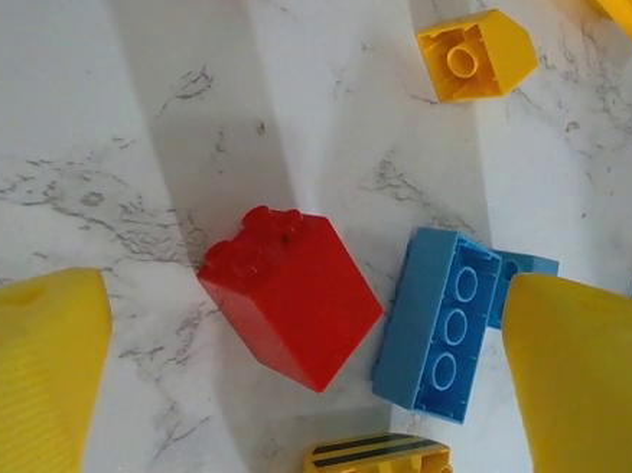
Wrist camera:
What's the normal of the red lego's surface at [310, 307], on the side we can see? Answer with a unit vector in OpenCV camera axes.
[0.62, 0.11, -0.77]
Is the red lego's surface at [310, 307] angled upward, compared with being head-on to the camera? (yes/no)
no
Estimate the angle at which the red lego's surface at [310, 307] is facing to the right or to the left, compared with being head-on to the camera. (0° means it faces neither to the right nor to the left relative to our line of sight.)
to the right by 39°
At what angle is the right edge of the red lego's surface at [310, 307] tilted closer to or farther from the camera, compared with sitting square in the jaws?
farther from the camera by 38°
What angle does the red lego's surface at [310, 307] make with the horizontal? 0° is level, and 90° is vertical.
0°
